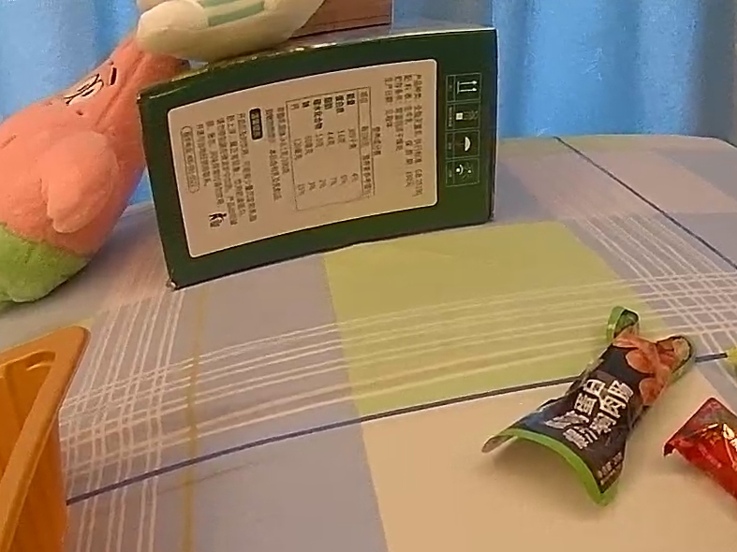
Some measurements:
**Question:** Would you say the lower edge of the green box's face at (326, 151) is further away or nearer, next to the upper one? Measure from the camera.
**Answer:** further away

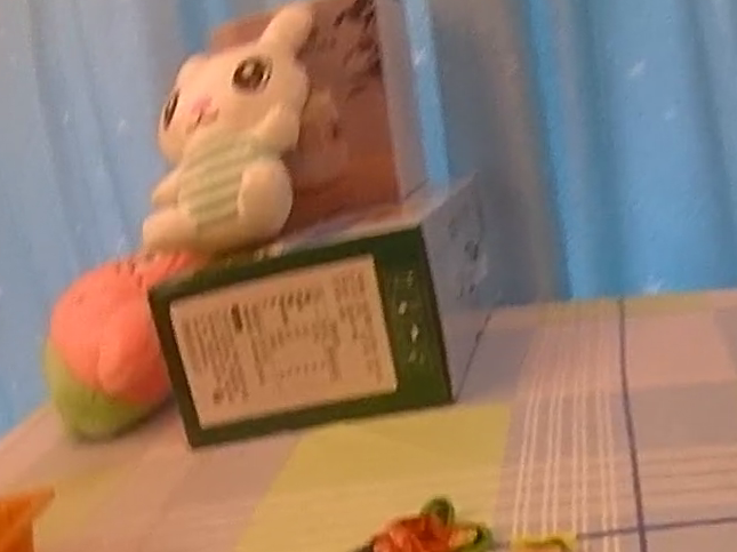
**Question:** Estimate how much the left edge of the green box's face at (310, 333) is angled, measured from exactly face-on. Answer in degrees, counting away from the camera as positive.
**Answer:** 18

